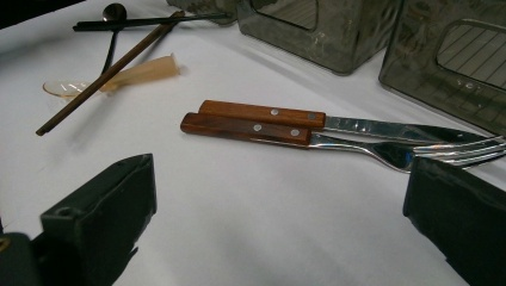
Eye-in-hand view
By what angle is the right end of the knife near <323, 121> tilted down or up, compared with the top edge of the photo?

Down by 7°

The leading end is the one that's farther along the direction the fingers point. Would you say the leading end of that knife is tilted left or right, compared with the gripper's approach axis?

Left

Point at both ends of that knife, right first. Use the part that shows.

<483, 142> and <199, 105>

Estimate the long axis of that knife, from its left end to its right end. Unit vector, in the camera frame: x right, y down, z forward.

x=0.96, y=0.15, z=-0.23

